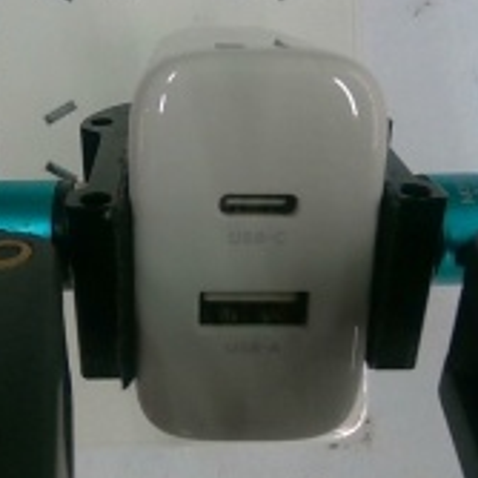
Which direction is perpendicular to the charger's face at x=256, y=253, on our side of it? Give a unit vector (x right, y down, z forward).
(0.07, 0.29, -0.96)

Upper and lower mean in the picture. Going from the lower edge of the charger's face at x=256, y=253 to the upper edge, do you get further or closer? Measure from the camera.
Closer

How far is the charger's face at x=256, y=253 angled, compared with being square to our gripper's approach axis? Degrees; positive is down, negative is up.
-6

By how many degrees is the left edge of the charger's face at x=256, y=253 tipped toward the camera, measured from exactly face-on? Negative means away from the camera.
6

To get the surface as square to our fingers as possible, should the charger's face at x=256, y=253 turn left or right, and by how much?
Turn it 2 deg right

